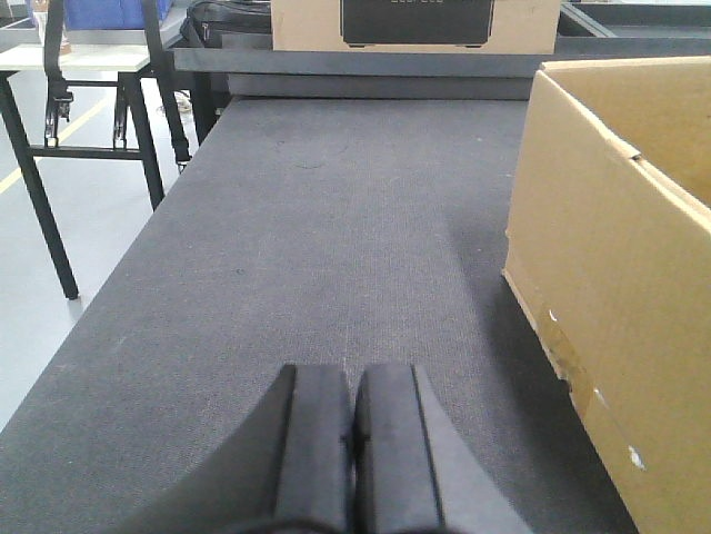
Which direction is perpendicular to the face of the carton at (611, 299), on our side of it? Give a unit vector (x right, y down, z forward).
x=-1.00, y=0.07, z=-0.04
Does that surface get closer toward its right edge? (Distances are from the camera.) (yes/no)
Yes.
